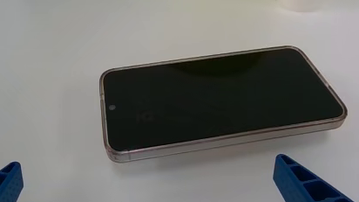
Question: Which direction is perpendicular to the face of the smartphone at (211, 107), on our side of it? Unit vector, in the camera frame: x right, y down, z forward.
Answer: (0.03, -0.68, -0.74)

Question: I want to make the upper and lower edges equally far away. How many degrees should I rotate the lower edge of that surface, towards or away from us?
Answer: Turn it 42 degrees away from us.

